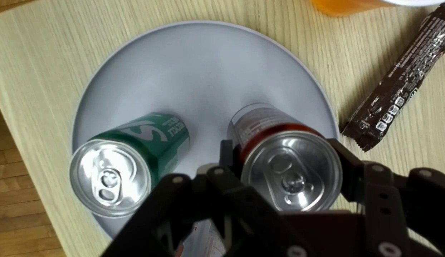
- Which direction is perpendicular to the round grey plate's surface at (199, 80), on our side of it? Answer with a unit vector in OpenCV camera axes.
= [-0.07, 0.25, -0.97]
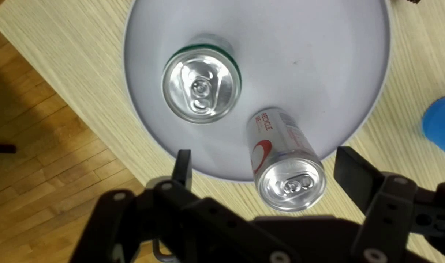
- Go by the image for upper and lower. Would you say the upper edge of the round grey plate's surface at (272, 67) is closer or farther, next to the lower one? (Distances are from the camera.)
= Closer.
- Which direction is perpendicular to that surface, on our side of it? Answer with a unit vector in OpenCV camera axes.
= [0.03, 0.38, -0.92]
